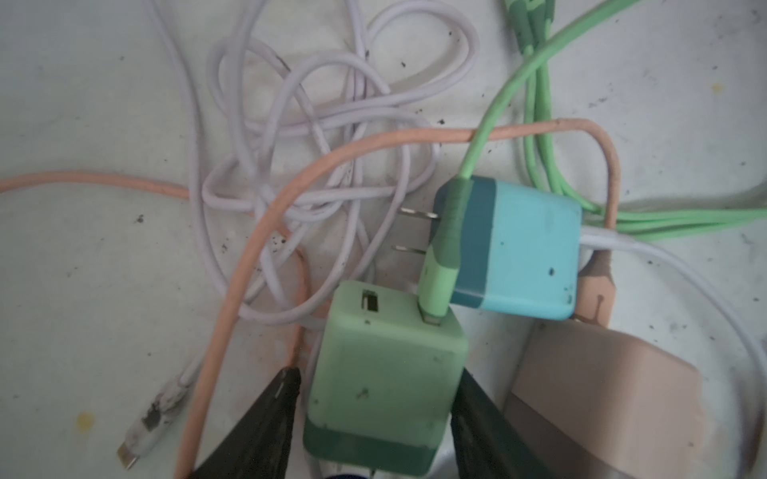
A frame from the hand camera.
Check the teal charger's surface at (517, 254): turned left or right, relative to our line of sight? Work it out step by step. Normal (right, down, forward): x=0.13, y=-0.08, z=-0.99
Result: Right
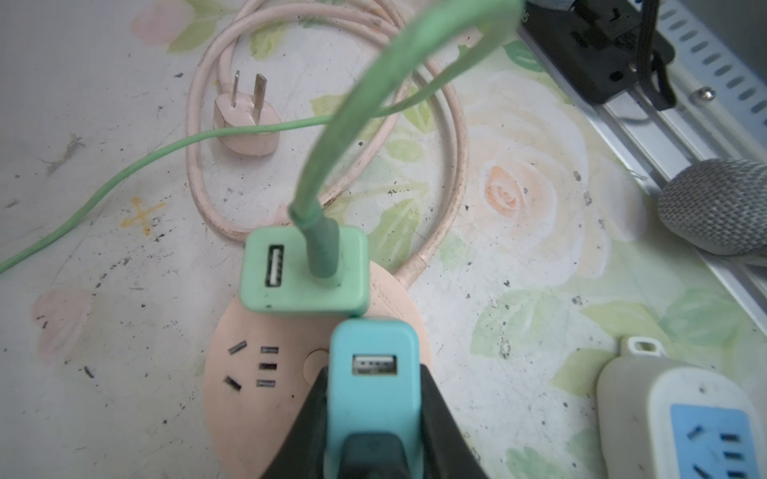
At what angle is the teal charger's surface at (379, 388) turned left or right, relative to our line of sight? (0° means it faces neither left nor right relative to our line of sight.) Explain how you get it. Normal (right, down, forward): x=0.07, y=-0.31, z=-0.95
Result: 3 degrees right
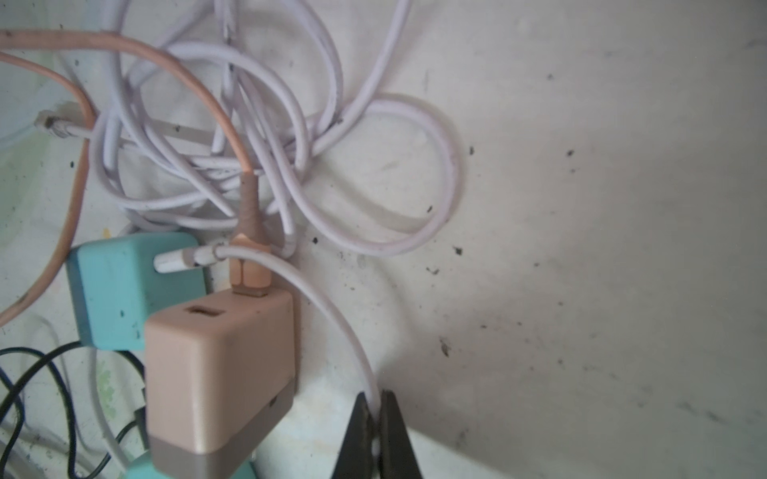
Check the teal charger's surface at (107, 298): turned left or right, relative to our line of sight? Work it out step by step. Normal (right, down, forward): x=-0.25, y=0.03, z=-0.97
Result: Left
